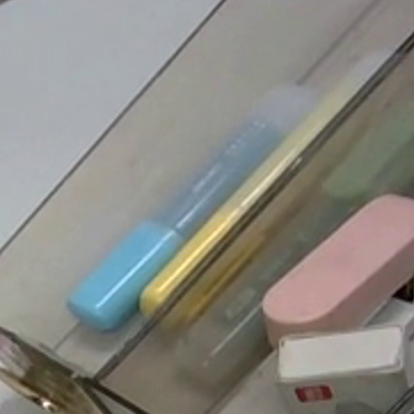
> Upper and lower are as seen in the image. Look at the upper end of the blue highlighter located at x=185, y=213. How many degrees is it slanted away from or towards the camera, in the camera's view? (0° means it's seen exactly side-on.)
30° away.
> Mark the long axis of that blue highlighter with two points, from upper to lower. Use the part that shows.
x=306, y=88 and x=81, y=321
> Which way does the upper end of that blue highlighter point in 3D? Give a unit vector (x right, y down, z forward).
(0.58, -0.64, 0.51)
